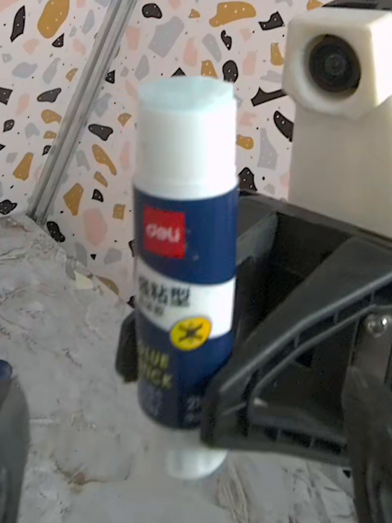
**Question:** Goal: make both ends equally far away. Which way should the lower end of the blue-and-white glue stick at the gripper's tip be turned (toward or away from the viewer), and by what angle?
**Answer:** Turn it toward the viewer by 32°

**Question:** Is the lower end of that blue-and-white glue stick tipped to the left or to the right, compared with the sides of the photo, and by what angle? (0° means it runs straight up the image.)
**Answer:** To the left by 2°

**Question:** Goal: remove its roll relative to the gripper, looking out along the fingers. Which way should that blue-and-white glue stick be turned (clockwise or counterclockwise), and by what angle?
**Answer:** Turn it counterclockwise by 2°

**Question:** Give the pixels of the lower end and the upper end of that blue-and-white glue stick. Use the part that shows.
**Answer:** (175, 478) and (188, 77)

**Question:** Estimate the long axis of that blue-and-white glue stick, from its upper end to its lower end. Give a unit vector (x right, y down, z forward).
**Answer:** (-0.04, 0.88, 0.48)

